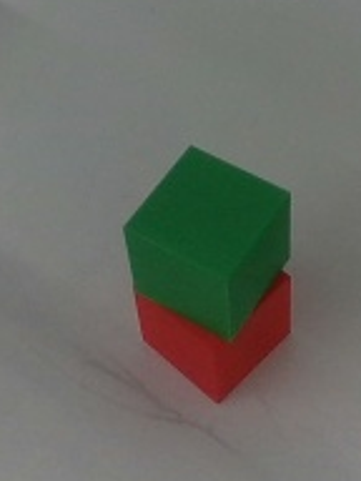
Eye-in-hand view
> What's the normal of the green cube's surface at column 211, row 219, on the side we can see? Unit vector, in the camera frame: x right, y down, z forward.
[-0.08, -0.51, -0.86]
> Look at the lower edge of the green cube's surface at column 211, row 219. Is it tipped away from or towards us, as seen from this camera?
towards us
